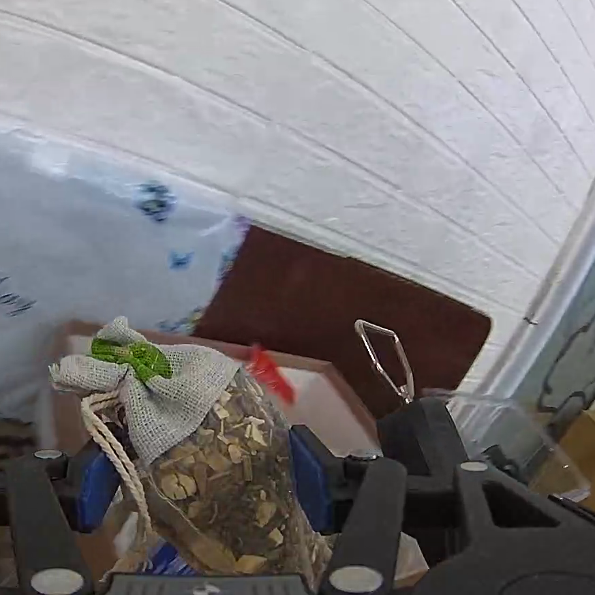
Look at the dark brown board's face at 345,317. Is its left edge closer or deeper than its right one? Closer.
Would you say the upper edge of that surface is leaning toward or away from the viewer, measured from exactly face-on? Toward.
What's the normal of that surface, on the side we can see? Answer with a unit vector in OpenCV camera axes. x=0.50, y=0.46, z=-0.73
